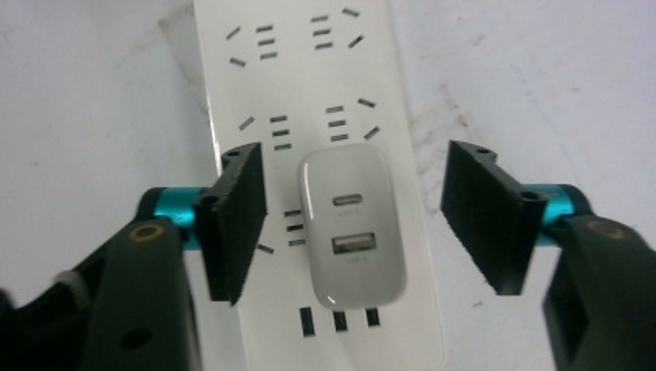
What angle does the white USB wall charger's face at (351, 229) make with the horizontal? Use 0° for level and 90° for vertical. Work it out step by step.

Normal (right, down, forward): x=-0.07, y=-0.08, z=-0.99
Up: x=-0.03, y=-0.04, z=-1.00
Result: 3°.

